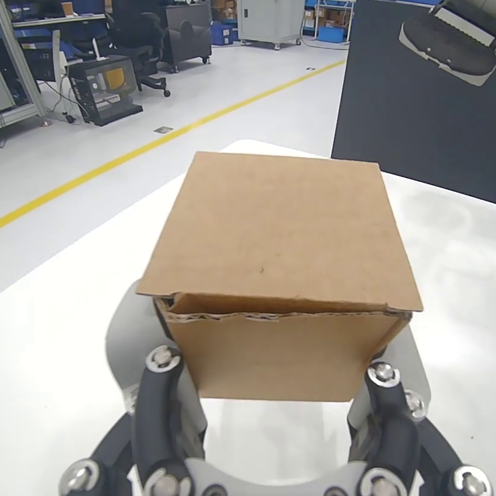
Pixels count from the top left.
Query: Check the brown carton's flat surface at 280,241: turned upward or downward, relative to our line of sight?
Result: upward
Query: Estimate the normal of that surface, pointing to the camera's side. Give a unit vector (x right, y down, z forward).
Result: [-0.04, -0.72, -0.70]
